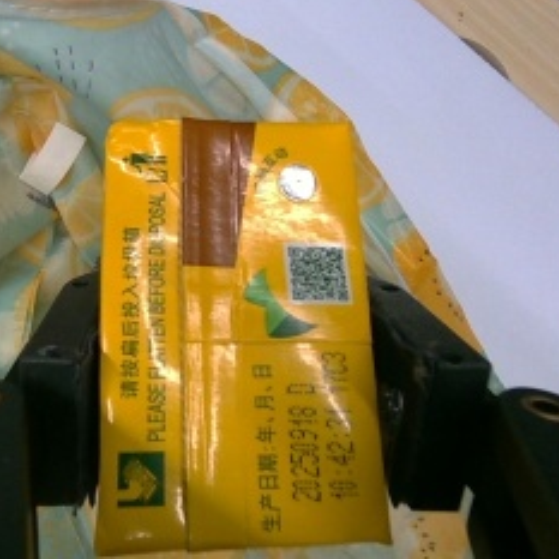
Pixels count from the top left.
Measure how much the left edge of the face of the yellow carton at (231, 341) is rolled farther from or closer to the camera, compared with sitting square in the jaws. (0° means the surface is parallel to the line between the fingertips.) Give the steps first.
Normal (right, down, forward): [0.21, -0.25, -0.95]
Line between the fingertips: [0.98, 0.00, 0.20]
Result: 1 degree closer

